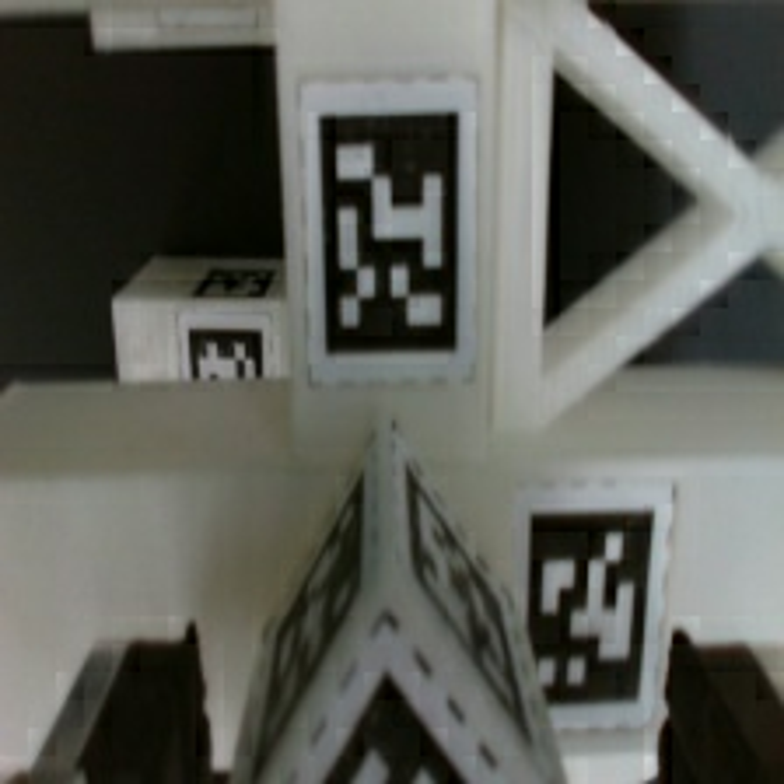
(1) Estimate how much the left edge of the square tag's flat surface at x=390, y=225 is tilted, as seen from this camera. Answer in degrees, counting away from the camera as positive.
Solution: 0
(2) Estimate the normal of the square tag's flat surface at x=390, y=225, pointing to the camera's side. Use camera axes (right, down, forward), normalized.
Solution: [0.01, 0.30, -0.95]
